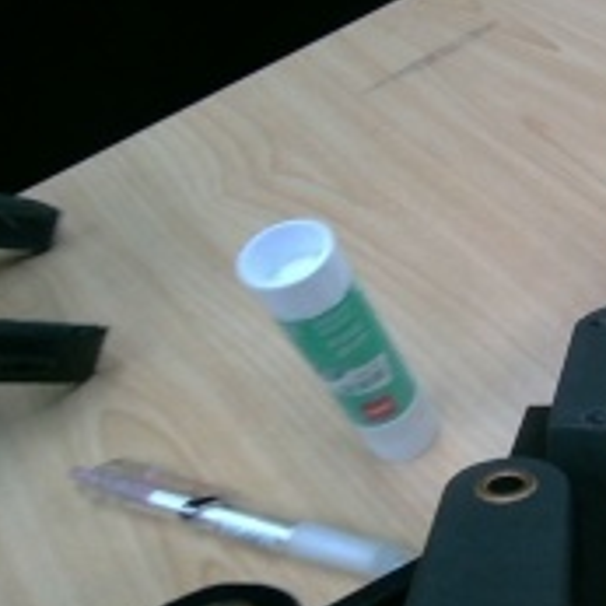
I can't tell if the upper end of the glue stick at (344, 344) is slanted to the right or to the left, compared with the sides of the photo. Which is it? Left.
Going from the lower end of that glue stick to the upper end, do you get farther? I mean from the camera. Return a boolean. False
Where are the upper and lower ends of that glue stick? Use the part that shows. (268, 229) and (417, 453)
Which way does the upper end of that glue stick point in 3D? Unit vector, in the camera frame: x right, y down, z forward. [-0.41, -0.66, -0.63]
